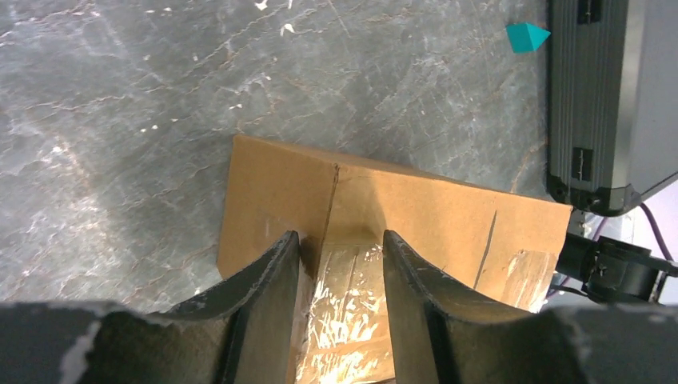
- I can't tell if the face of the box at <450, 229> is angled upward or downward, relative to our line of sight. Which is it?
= down
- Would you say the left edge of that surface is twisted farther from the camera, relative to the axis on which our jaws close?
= no
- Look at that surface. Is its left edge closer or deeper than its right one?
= closer
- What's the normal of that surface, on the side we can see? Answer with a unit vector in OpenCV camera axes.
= x=0.53, y=0.20, z=-0.83
